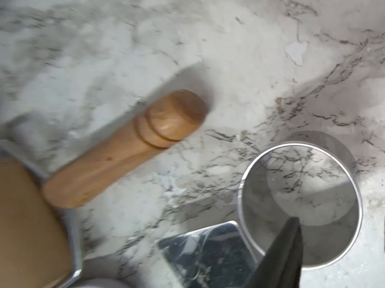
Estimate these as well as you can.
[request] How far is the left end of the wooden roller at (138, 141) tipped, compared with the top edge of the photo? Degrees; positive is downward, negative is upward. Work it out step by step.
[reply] Ends: left (51, 203); right (200, 98)
Result: 35
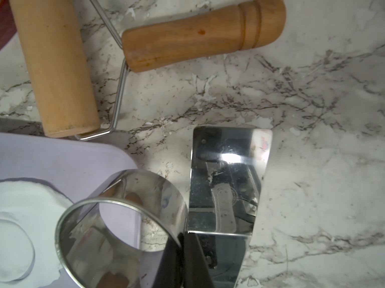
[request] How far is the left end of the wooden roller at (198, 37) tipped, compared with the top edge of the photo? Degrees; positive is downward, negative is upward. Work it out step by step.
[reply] Ends: left (124, 54); right (285, 18)
Result: 13
